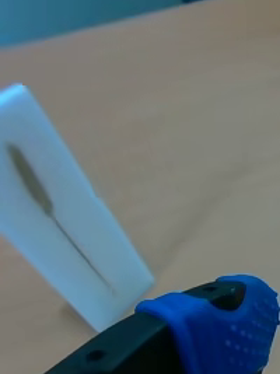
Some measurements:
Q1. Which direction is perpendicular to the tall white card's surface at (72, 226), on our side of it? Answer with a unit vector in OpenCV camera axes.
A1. [0.63, 0.33, -0.70]

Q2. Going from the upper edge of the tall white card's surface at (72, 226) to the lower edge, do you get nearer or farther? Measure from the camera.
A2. farther

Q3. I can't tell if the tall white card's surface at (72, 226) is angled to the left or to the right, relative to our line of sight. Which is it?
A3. to the right

